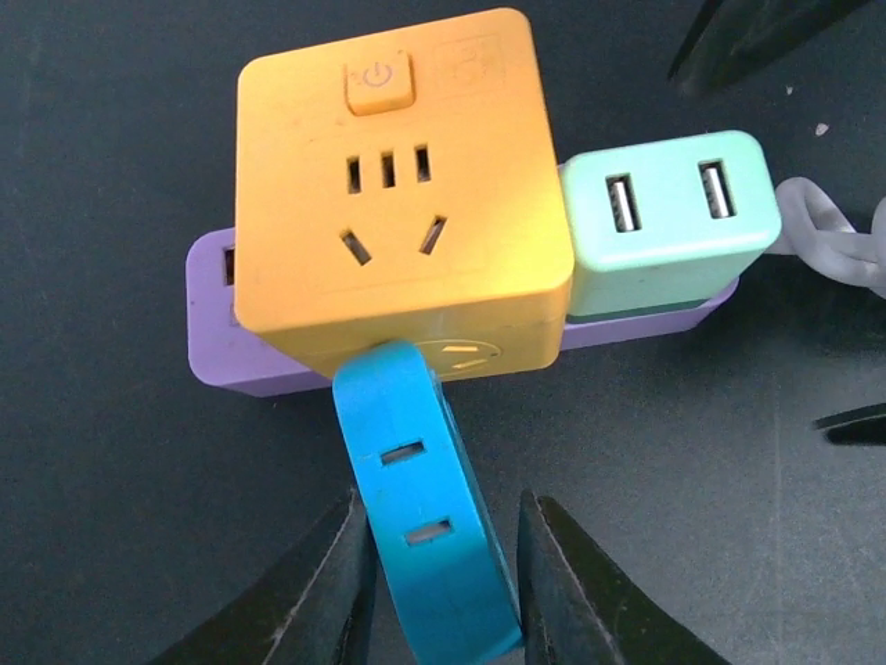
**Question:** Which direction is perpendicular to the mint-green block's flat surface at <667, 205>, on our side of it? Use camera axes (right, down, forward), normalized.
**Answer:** (-0.11, -0.22, -0.97)

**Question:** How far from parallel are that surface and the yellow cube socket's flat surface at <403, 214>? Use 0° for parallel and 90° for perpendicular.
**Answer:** 3 degrees

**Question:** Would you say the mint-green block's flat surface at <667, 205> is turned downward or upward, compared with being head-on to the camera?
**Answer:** up

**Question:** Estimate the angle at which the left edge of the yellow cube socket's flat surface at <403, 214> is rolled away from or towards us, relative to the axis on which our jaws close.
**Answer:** away by 8 degrees

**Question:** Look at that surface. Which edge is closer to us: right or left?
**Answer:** right

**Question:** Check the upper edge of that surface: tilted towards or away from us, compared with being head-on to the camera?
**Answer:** away

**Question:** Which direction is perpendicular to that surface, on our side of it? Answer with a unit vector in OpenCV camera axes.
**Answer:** (-0.15, -0.22, -0.96)

